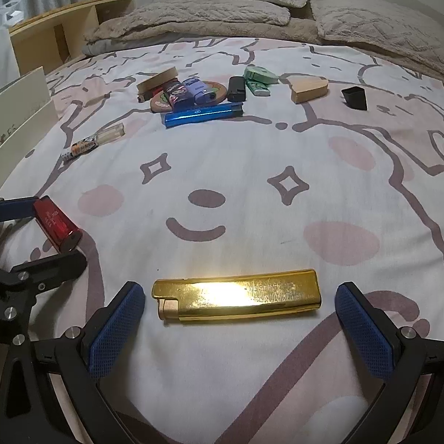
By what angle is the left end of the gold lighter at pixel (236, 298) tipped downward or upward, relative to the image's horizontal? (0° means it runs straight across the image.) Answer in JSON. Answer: {"direction": "down", "degrees": 4}
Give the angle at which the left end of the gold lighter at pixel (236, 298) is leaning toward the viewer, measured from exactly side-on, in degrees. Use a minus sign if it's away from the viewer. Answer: -2
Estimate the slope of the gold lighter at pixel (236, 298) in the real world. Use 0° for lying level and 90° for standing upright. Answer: 0 degrees
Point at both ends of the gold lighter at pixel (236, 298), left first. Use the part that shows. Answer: (152, 301) and (319, 288)
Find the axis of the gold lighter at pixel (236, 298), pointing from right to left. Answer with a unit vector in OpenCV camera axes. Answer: [-0.99, 0.08, 0.06]
